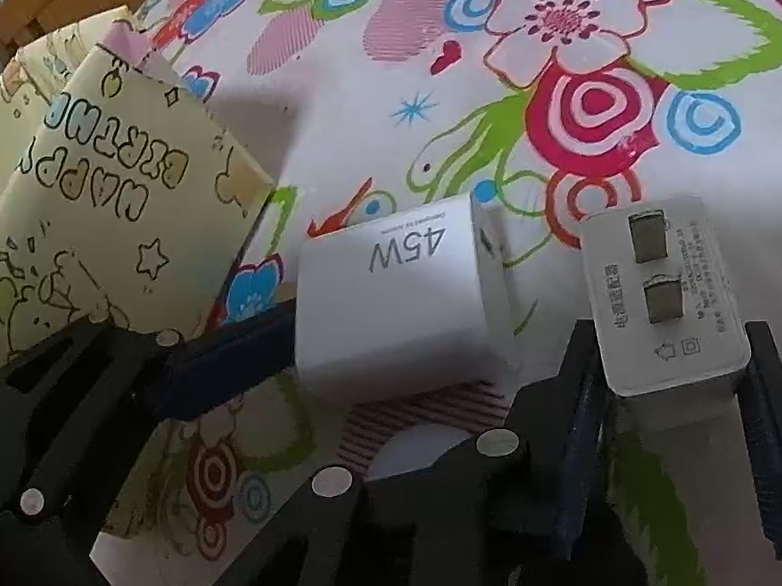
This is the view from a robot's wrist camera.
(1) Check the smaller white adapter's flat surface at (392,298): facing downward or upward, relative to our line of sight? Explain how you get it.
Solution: Normal (right, down, forward): [-0.46, -0.37, -0.81]
Result: Upward
